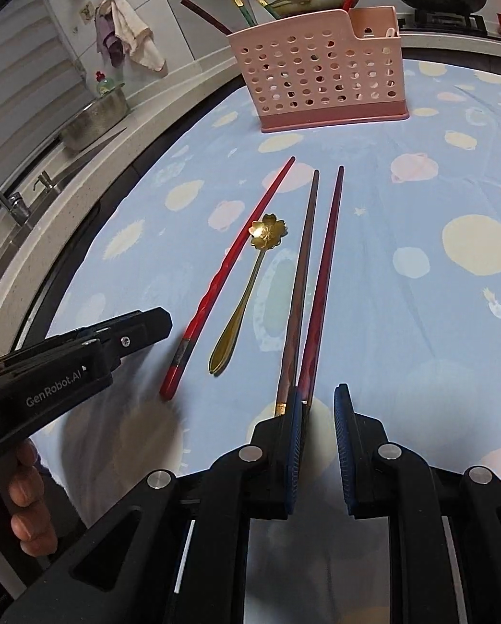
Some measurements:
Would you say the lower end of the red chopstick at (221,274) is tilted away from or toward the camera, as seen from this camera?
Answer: Toward.
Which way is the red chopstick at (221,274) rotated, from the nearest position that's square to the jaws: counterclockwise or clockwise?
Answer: Clockwise.
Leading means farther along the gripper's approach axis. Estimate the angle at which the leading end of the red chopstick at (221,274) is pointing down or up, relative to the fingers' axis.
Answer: 49 degrees up.
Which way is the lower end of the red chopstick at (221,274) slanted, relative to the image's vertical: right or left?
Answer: Left.
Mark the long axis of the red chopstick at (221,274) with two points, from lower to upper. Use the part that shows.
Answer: (163,399) and (294,157)
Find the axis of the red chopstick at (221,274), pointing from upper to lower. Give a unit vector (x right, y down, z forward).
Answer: (-0.38, 0.84, -0.38)
